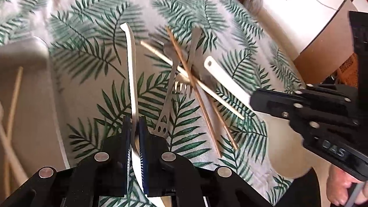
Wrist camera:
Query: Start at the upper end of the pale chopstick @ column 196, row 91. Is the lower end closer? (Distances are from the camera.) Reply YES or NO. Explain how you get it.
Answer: Ends: lower column 220, row 157; upper column 167, row 26
Axis, upper to lower (right, down, forward): (0.36, 0.93, -0.09)
Result: YES
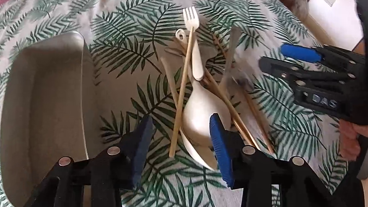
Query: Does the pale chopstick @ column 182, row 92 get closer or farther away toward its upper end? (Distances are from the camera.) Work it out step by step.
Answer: Ends: upper column 192, row 27; lower column 171, row 157
Axis, lower to upper (right, down, forward): (0.14, -0.88, 0.45)
Result: Farther away.
